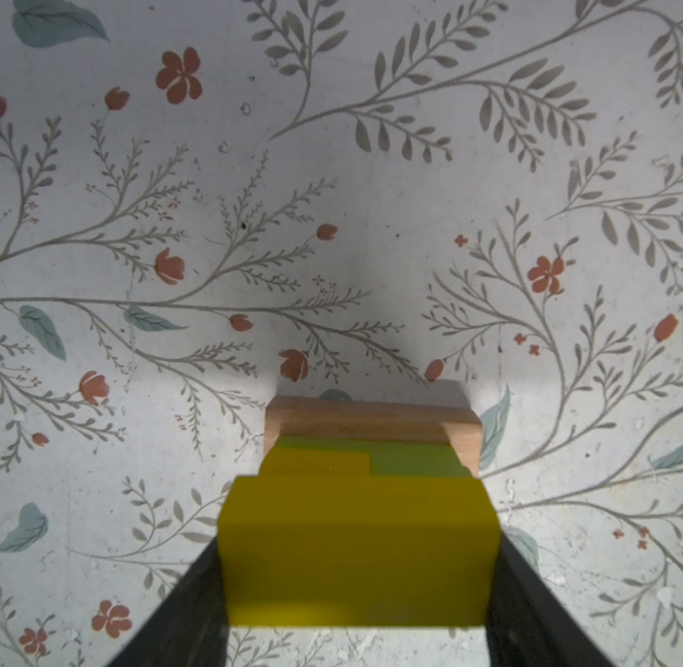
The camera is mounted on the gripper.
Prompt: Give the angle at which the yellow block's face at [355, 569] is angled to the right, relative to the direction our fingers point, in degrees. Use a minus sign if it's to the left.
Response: -1

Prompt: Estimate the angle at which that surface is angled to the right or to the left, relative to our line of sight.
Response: 0°

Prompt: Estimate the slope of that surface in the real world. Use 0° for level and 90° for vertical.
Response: 5°

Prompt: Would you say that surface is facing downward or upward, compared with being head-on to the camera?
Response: down

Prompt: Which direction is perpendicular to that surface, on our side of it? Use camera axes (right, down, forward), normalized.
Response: (-0.04, 0.22, -0.97)

